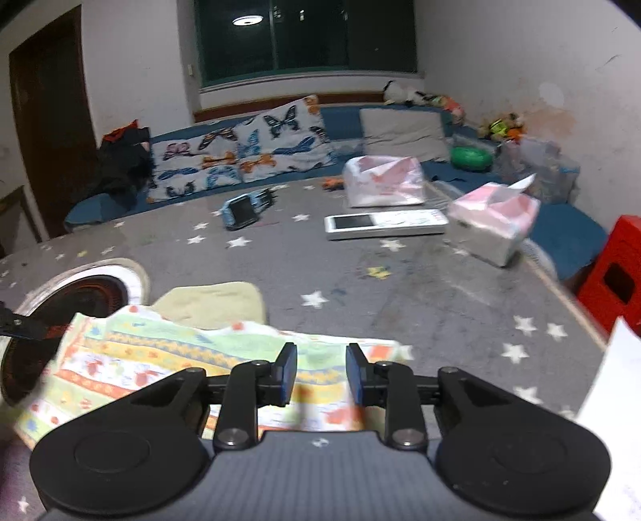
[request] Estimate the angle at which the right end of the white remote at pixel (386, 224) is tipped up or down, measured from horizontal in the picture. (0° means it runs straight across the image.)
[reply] 4 degrees up
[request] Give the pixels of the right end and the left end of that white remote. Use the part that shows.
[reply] (447, 221) and (324, 229)
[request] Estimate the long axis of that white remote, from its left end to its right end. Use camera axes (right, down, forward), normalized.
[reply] (1.00, -0.09, 0.00)
